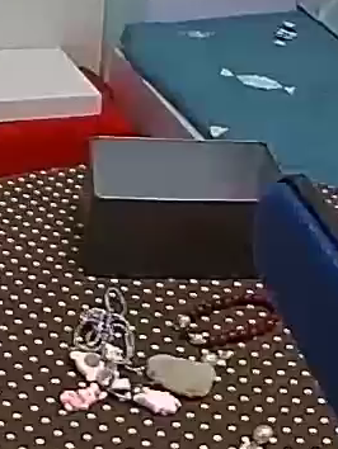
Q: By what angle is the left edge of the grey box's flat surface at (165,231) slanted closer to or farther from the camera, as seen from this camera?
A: 7 deg closer
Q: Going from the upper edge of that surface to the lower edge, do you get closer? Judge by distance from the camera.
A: no
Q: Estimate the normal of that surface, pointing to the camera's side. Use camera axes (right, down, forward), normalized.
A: x=0.11, y=0.55, z=-0.83
